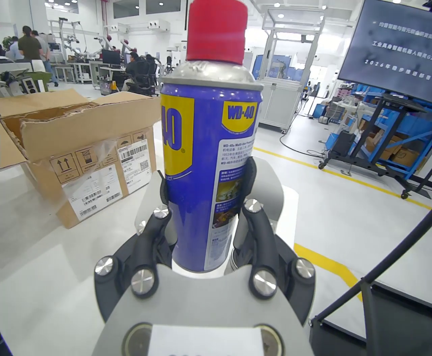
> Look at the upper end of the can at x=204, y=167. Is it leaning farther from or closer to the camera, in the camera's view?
closer to the camera
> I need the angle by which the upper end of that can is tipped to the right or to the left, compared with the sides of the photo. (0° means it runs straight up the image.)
0 degrees
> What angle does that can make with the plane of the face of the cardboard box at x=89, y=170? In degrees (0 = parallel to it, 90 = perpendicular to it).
11 degrees
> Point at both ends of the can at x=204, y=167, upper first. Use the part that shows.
x=204, y=60 and x=203, y=272
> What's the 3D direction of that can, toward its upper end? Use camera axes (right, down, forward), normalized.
x=0.04, y=-0.89, z=-0.46
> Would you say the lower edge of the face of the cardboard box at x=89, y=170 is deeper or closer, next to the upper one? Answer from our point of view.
deeper
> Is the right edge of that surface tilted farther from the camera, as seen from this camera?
yes
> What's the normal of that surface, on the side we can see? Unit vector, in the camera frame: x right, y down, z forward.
x=0.83, y=0.42, z=-0.35
